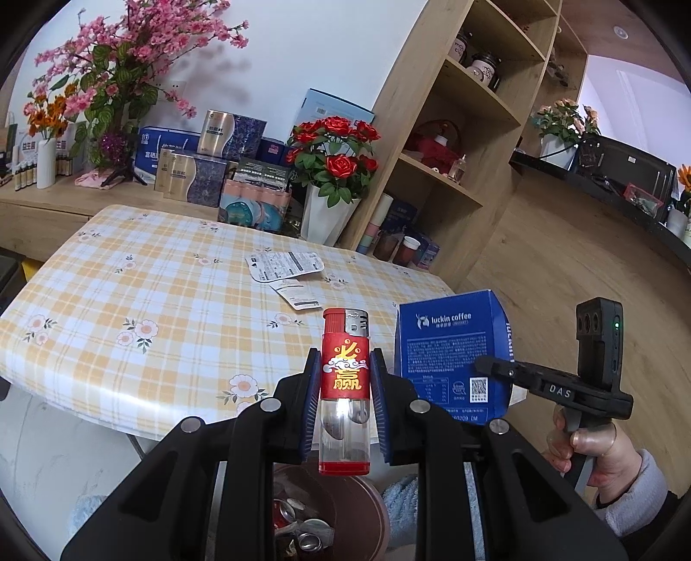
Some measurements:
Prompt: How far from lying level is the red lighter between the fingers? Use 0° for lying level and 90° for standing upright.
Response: 23 degrees

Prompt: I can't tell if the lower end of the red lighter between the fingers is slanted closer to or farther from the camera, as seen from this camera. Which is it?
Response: closer

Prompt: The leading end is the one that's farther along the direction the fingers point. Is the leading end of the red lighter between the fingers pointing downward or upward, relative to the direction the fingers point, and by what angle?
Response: 40 degrees up

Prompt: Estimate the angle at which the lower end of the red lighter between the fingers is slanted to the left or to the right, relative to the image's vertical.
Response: 1 degree left

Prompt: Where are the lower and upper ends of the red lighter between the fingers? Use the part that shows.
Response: <343, 475> and <346, 308>

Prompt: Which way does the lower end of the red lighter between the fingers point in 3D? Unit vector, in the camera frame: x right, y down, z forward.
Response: (-0.02, 0.80, -0.60)

